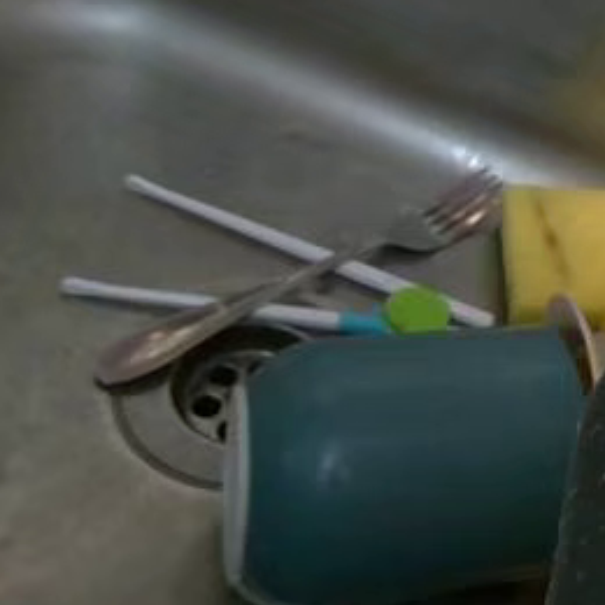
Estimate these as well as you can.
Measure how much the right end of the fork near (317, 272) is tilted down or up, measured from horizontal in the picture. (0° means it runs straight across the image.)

23 degrees up

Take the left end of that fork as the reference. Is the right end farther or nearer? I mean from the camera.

Farther

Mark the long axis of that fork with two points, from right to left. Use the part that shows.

(505, 190) and (91, 370)

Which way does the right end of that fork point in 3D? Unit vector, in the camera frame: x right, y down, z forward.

(0.82, -0.38, 0.42)

